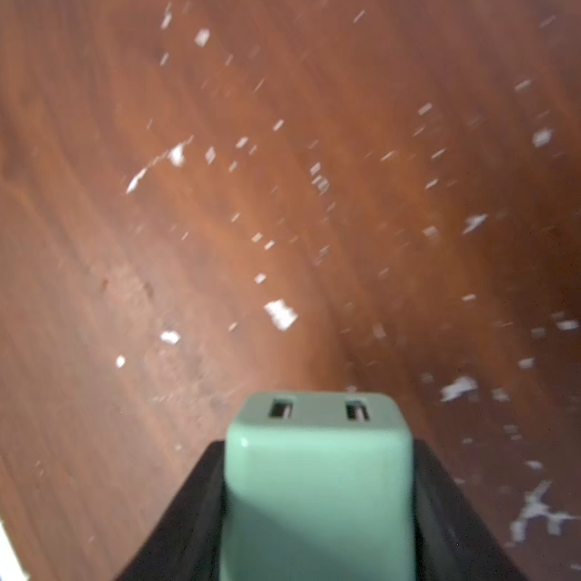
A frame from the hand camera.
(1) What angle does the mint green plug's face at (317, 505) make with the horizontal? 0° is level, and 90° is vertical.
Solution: 2 deg
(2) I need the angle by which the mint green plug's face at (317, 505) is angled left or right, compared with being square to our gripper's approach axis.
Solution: 0 deg
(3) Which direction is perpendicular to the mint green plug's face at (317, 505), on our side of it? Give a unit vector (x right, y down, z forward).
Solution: [-0.02, 0.02, -1.00]
